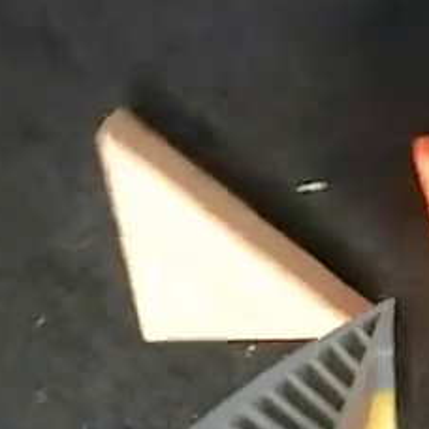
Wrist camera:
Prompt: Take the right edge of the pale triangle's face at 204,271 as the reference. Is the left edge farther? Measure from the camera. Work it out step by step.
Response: Normal (right, down, forward): [-0.20, 0.53, -0.83]
Result: yes

